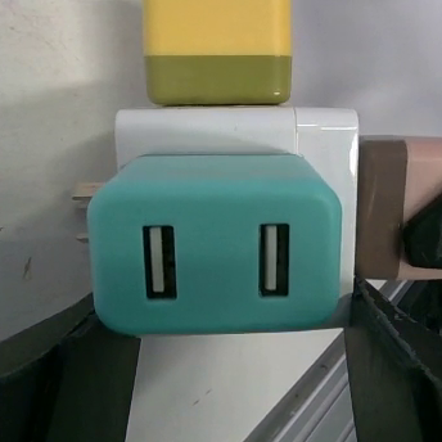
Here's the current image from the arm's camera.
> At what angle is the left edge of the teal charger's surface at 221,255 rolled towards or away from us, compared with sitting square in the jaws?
5 deg towards us
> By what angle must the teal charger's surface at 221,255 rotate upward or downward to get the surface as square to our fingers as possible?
turn it 41 deg downward
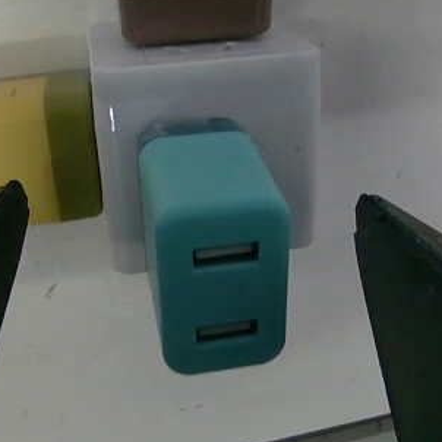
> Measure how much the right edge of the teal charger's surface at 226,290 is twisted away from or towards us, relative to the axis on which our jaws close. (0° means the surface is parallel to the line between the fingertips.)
10 deg away from us
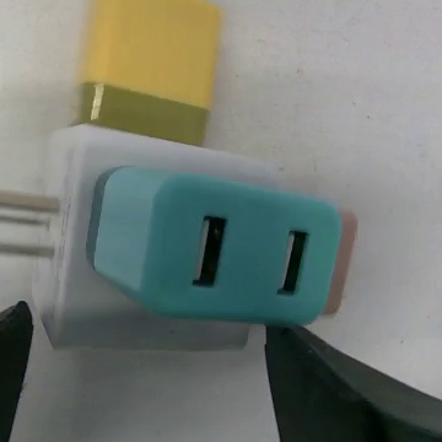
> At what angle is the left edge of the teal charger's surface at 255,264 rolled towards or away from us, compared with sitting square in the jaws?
17 deg towards us
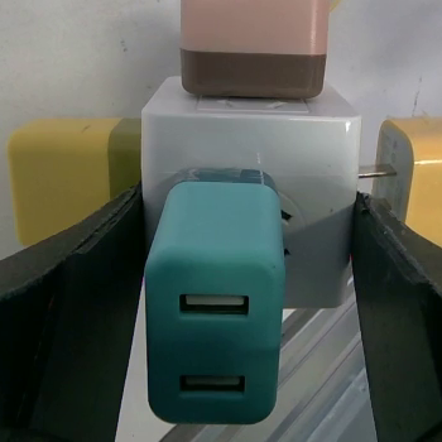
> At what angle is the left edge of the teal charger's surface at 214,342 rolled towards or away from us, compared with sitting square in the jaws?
3 deg towards us
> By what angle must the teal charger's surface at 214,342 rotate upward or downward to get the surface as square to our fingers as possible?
turn it 34 deg downward
